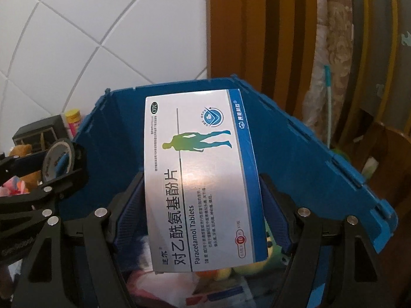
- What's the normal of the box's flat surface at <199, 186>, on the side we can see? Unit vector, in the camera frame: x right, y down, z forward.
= (0.00, -0.27, -0.96)
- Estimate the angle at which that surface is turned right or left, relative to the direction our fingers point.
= Left by 1°.
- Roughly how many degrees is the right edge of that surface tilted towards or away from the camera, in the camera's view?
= Towards by 2°.
